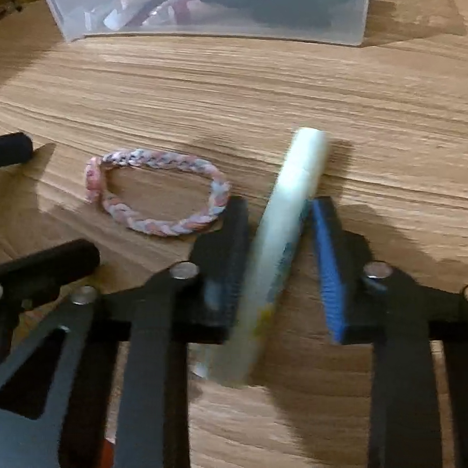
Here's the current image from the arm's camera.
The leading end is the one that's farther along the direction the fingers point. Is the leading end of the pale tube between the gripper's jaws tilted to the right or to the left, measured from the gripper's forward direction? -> Right
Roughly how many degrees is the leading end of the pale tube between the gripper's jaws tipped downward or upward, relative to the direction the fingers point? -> 39° up
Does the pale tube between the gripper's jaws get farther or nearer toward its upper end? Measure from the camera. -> Farther
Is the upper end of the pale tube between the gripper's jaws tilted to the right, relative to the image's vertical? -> Yes
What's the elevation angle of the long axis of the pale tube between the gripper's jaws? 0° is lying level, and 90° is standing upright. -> 4°
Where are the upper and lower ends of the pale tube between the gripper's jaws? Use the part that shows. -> (311, 128) and (227, 386)
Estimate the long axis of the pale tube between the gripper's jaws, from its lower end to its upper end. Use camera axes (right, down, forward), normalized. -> [0.34, -0.90, 0.26]
